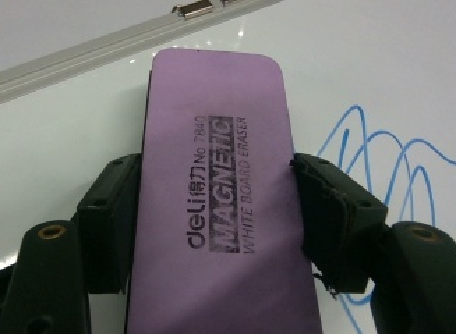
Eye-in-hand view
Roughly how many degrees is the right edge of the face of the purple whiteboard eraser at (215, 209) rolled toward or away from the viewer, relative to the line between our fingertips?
4 deg away

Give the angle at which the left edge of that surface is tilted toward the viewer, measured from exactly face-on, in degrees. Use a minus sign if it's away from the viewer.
9

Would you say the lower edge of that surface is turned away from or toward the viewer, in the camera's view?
toward

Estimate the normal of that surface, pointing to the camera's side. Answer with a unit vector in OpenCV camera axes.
x=0.18, y=-0.41, z=-0.90

